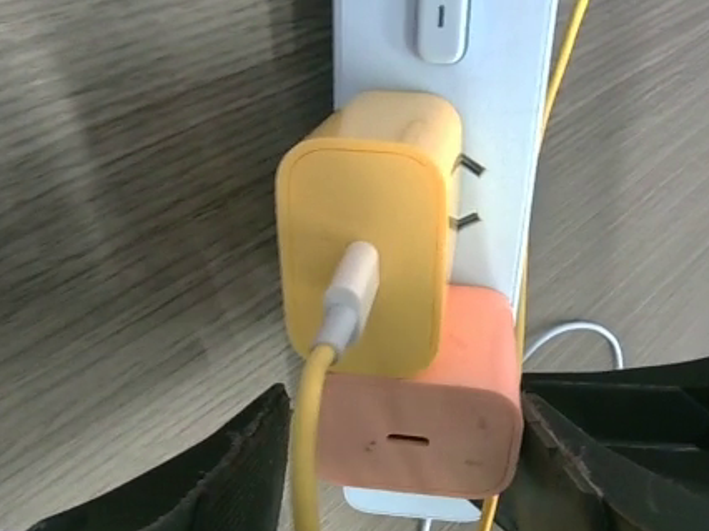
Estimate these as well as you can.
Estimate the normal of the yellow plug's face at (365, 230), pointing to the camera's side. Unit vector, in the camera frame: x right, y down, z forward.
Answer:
[-0.17, 0.36, -0.92]
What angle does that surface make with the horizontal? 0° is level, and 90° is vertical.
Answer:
50°
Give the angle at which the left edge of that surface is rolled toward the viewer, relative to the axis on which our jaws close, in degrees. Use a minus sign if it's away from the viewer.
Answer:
-5
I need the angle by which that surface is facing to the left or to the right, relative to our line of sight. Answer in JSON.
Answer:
{"direction": "left", "degrees": 9}
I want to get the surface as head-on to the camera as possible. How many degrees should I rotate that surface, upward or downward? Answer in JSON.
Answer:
{"turn": "up", "degrees": 18}
